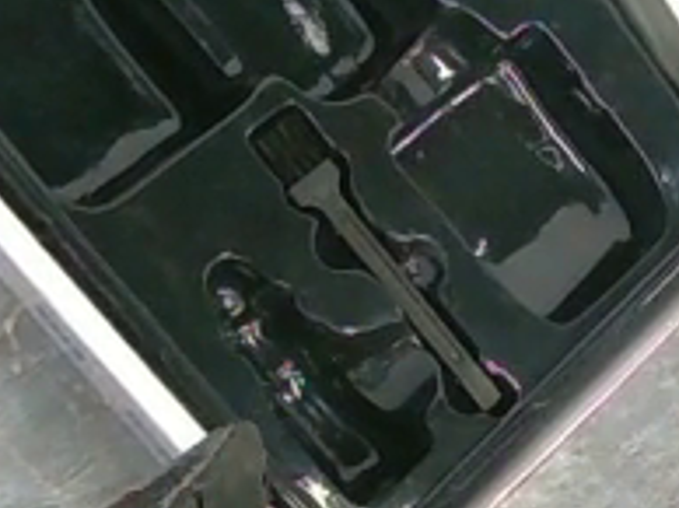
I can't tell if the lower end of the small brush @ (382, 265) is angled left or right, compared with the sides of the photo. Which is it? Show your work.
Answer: Ends: lower (495, 407); upper (267, 121)
Result: right
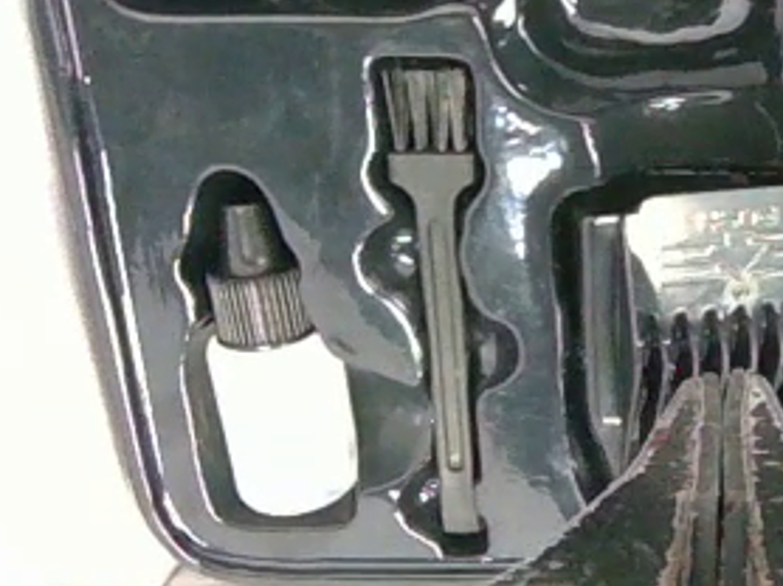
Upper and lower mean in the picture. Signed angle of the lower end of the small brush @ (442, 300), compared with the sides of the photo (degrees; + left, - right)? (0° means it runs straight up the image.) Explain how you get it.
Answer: Ends: lower (463, 537); upper (423, 65)
Result: -5
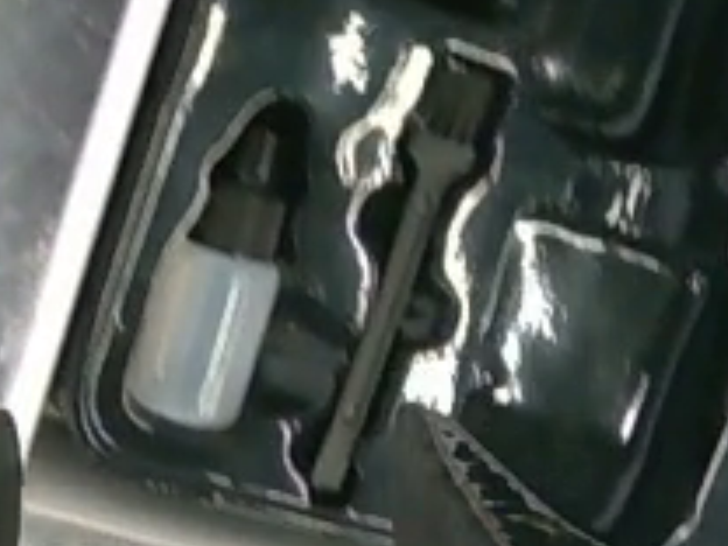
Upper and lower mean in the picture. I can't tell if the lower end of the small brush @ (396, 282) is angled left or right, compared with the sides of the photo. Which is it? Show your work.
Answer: Ends: lower (325, 498); upper (468, 65)
Result: left
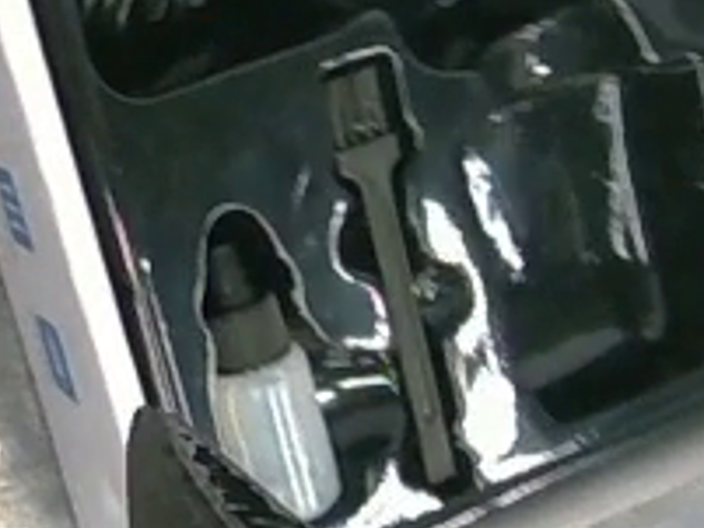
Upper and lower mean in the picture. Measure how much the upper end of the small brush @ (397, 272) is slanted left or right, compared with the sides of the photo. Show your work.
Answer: Ends: upper (350, 63); lower (443, 484)
Result: left by 12°
